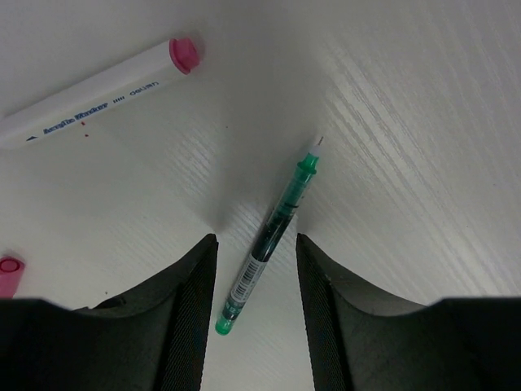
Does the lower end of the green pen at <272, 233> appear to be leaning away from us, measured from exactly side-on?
yes

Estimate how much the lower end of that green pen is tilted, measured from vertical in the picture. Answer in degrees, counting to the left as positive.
28

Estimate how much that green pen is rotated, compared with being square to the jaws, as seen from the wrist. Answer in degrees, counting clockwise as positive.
24

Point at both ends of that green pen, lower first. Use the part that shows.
<218, 333> and <323, 137>

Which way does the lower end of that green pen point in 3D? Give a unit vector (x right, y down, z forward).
[-0.39, 0.81, 0.44]

